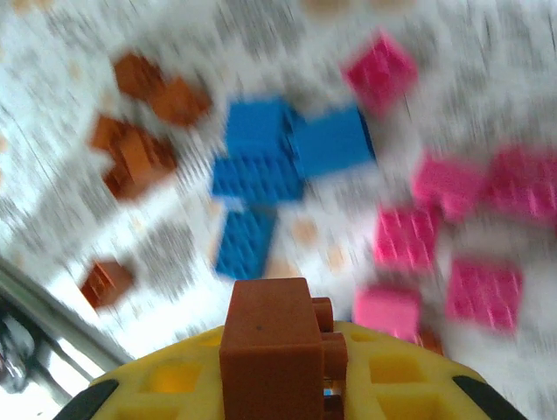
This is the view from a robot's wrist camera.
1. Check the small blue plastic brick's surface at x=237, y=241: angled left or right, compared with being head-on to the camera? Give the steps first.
Normal (right, down, forward): (-0.34, -0.07, -0.94)
Result: Left.
